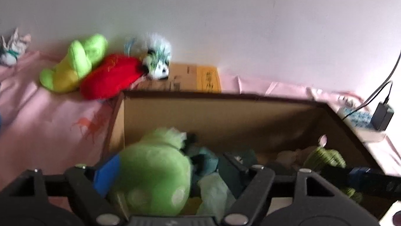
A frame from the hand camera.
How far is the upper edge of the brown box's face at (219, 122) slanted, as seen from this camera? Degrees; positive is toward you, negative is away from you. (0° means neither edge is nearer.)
40
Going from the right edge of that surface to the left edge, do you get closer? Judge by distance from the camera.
Yes.
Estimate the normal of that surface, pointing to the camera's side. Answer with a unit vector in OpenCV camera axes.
(0.19, 0.59, -0.79)
